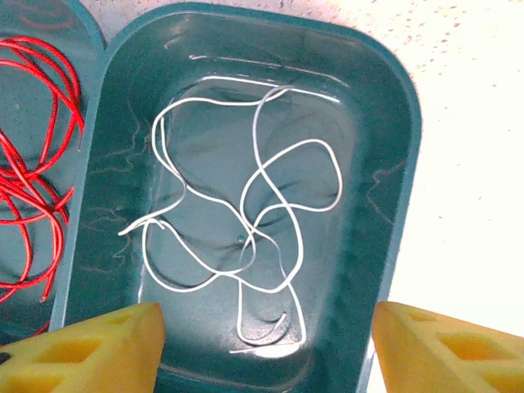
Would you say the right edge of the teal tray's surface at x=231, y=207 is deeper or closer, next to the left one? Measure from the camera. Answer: Closer
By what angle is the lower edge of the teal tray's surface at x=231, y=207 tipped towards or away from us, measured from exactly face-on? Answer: Away by 5°
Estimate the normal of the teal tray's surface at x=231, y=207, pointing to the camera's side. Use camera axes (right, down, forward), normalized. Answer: (-0.08, 0.05, -1.00)
